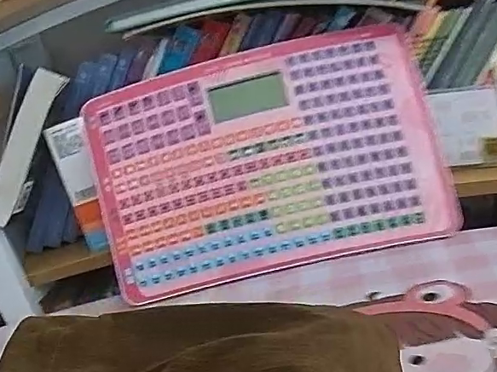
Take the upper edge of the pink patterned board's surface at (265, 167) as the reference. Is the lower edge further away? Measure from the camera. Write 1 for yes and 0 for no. 0
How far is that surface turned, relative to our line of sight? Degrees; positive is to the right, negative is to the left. -7
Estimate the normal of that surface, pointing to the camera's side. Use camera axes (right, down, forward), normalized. x=-0.14, y=-0.18, z=-0.97
